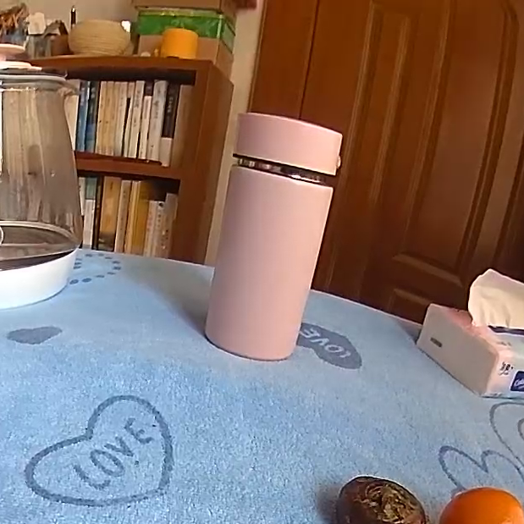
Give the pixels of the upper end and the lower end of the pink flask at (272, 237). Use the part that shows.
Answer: (297, 119) and (243, 357)
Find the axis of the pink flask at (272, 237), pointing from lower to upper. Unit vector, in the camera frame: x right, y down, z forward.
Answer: (0.23, -0.95, -0.21)
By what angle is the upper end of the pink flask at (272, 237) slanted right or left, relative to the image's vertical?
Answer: 13 degrees right.
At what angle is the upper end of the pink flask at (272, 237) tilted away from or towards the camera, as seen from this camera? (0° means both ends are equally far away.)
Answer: 10 degrees towards.
